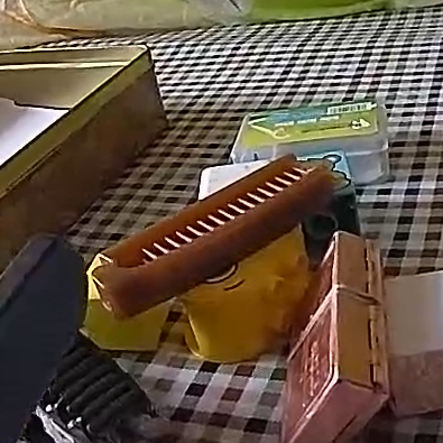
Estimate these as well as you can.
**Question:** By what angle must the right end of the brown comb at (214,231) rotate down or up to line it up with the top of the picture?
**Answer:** turn it down by 30°

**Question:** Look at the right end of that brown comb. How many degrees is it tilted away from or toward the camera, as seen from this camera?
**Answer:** away by 23°

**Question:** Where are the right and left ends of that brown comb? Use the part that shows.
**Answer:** (329,163) and (99,297)

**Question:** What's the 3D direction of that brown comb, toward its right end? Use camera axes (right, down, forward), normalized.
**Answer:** x=0.79, y=-0.47, z=0.39

